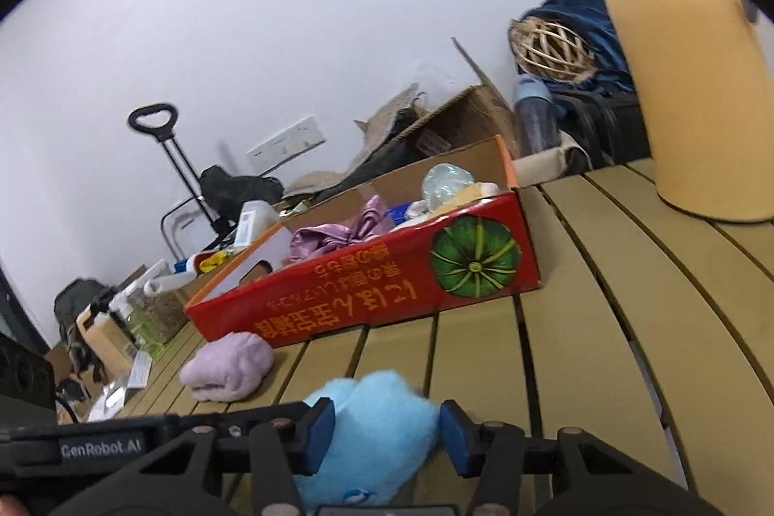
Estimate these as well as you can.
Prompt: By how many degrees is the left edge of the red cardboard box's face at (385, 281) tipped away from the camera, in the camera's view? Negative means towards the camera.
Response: 16

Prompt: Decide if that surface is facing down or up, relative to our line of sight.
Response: Down

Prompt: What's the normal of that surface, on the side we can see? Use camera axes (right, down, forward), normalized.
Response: [-0.23, 0.49, -0.84]

